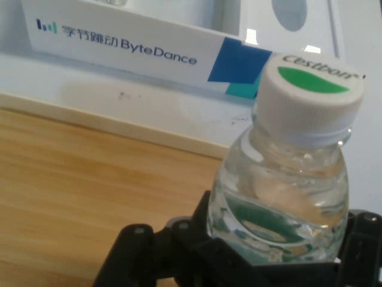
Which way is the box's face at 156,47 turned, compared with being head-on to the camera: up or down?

down

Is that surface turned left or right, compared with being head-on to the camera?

left

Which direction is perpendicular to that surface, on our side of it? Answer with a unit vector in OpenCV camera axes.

(-0.07, 0.86, -0.51)

